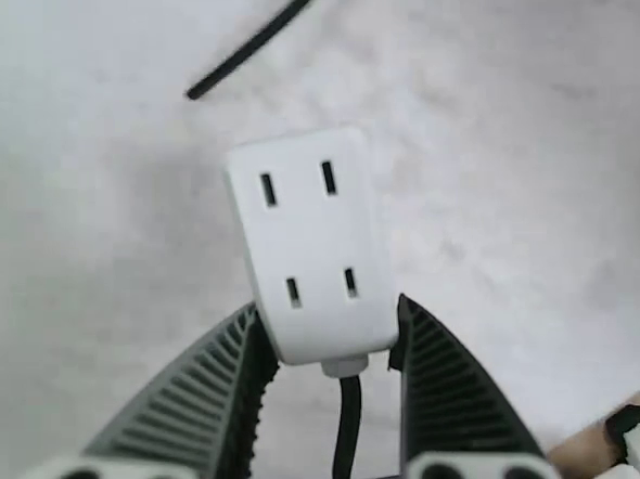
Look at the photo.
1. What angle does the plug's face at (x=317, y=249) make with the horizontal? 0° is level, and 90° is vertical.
11°.
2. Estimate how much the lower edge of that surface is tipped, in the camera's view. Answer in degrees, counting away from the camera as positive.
19
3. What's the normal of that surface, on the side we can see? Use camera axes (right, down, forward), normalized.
[0.04, 0.31, -0.95]
